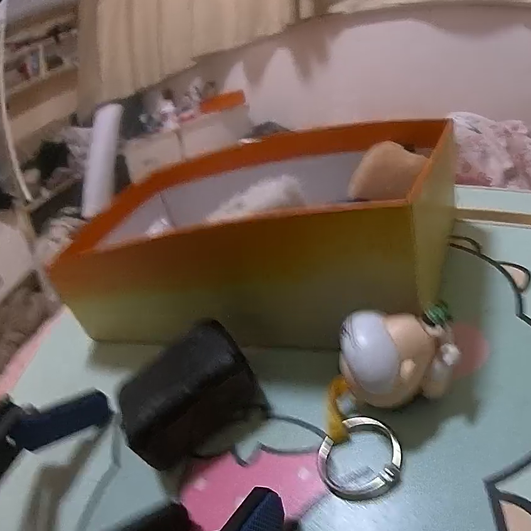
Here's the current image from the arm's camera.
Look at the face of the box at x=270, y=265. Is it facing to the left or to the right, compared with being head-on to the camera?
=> Left
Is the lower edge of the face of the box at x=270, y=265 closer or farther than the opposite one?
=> Farther
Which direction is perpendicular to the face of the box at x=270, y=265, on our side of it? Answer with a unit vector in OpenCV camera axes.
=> x=-0.43, y=0.59, z=-0.69
